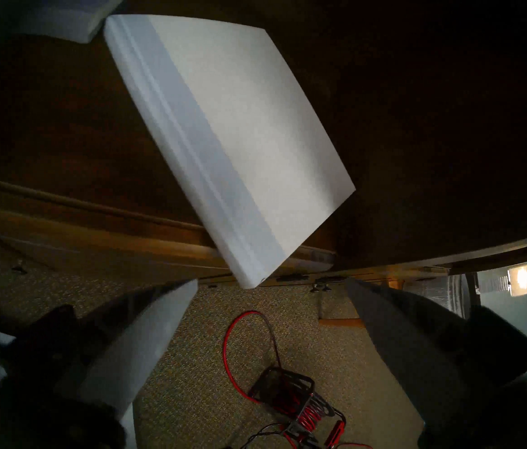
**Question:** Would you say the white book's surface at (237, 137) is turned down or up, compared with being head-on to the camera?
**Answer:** up

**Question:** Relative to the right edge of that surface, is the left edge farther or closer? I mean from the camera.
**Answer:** closer

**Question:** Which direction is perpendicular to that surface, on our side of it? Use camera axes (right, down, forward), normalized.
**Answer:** (0.57, -0.24, -0.79)

